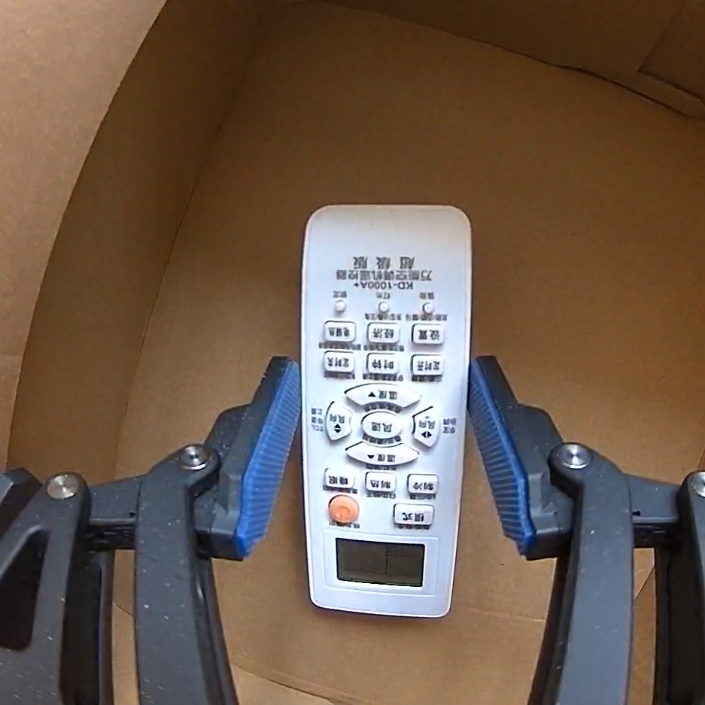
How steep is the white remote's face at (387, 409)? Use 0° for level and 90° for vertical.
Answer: 5 deg.
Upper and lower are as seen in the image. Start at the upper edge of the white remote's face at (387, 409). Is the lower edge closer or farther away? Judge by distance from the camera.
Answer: Farther away.
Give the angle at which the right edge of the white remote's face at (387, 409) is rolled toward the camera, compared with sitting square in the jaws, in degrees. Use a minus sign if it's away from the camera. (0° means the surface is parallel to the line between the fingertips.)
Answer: 5
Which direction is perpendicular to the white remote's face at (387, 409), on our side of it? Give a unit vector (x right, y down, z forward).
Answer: x=-0.15, y=0.16, z=-0.97
